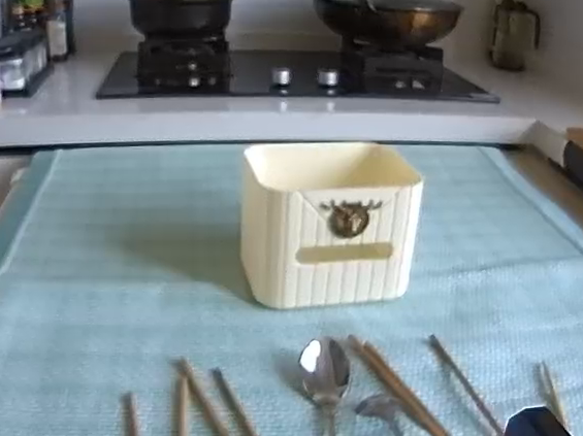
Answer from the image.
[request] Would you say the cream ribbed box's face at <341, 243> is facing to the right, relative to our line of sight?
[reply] Yes
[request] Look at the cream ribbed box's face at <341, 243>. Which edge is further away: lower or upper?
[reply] Lower
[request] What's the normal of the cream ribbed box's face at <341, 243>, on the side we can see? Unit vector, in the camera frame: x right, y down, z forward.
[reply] [0.22, 0.44, -0.87]
